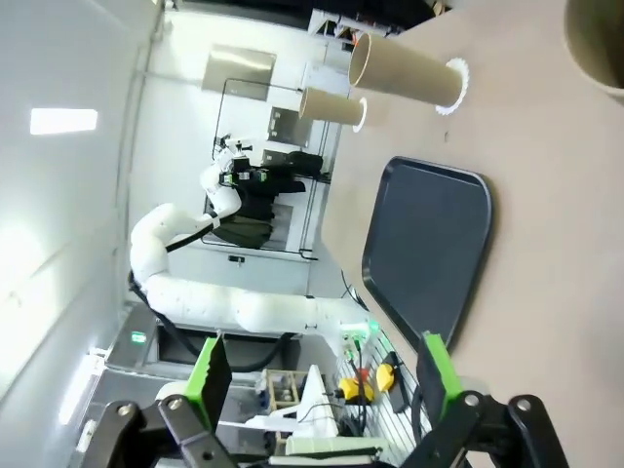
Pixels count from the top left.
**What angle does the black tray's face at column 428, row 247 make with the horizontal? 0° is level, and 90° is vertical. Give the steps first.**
Normal (right, down, forward): x=-0.97, y=-0.12, z=-0.23
Up: x=-0.96, y=-0.14, z=-0.24
Result: 1°.

